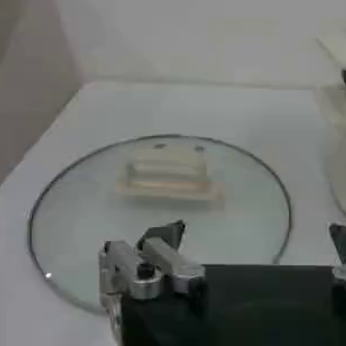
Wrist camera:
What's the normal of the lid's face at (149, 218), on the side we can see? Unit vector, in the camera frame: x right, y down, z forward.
x=-0.03, y=-0.78, z=-0.63
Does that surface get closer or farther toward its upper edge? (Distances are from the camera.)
farther
